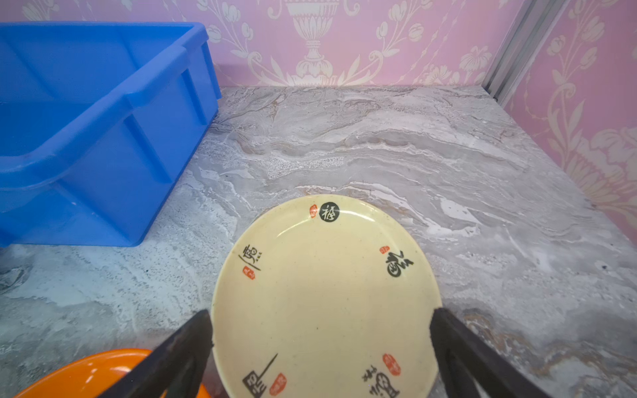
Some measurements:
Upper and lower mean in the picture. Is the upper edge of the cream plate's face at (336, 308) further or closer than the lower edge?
Further.
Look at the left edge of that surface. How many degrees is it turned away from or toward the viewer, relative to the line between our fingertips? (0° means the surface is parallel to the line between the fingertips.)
1 degree away from the viewer.
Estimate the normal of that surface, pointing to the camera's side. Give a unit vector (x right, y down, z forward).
x=-0.01, y=-0.66, z=-0.75
